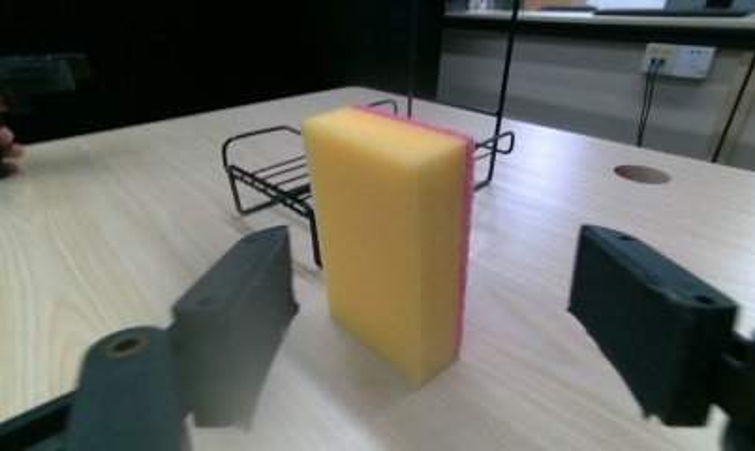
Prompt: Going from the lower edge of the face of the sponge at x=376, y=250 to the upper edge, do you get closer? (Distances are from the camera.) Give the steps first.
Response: Normal (right, down, forward): x=-0.75, y=0.38, z=-0.54
Result: Yes.

